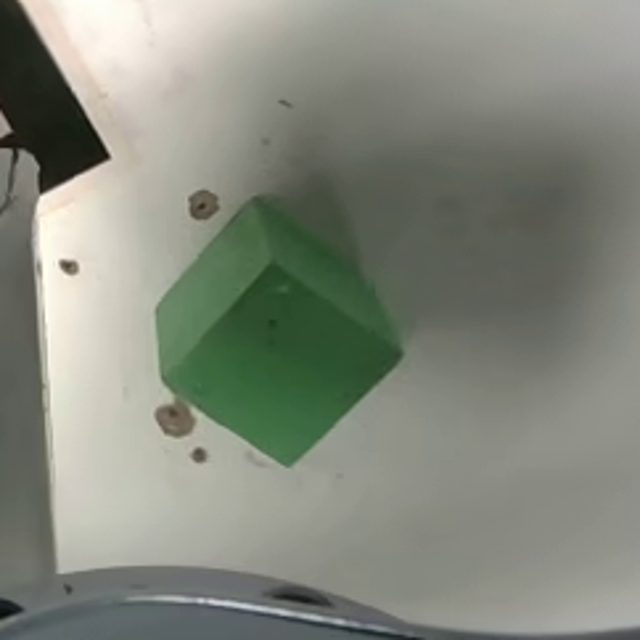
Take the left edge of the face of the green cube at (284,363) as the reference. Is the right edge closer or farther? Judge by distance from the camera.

farther

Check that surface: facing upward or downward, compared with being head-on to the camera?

down

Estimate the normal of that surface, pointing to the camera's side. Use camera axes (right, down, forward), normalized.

x=0.17, y=0.47, z=-0.87

